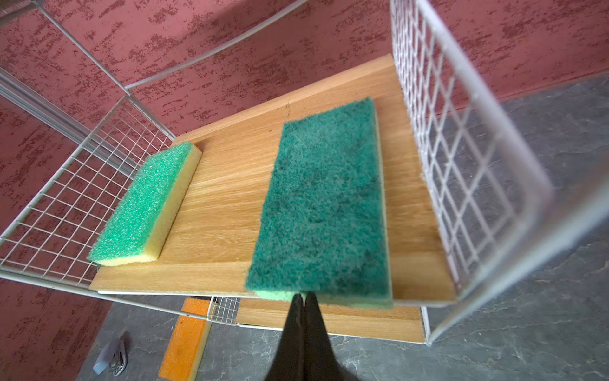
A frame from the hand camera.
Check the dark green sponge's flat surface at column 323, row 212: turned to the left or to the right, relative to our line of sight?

left

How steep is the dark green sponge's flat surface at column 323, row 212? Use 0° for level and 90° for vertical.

1°

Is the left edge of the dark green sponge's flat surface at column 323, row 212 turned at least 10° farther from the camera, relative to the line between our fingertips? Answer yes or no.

yes

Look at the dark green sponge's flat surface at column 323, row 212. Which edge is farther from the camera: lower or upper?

the upper edge

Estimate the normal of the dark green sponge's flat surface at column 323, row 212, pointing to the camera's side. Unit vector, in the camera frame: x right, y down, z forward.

(-0.41, -0.54, -0.73)

